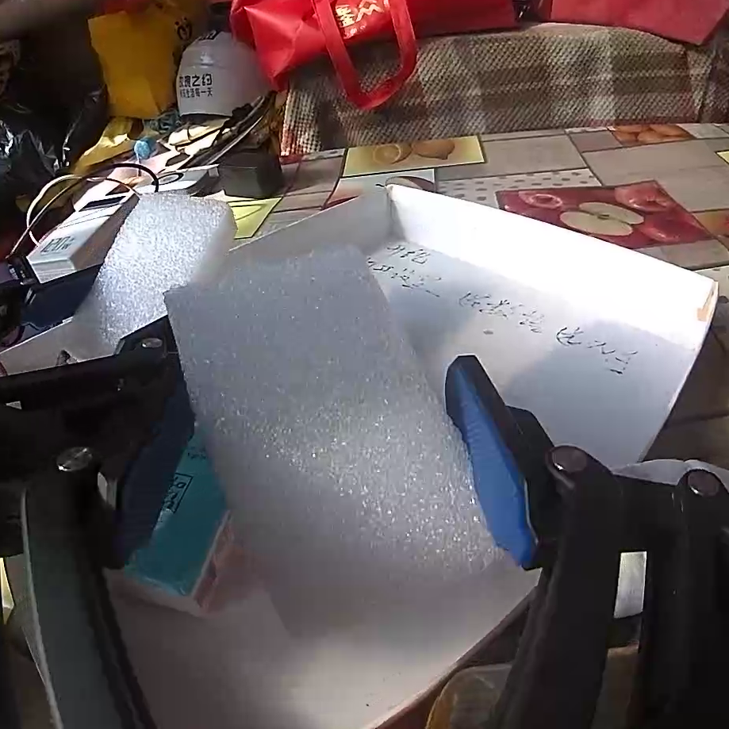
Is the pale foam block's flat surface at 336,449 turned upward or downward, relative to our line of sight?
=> upward
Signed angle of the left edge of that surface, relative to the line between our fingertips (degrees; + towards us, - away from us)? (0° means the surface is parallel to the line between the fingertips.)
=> -3
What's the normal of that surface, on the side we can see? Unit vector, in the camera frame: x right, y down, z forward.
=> (0.02, -0.43, -0.90)
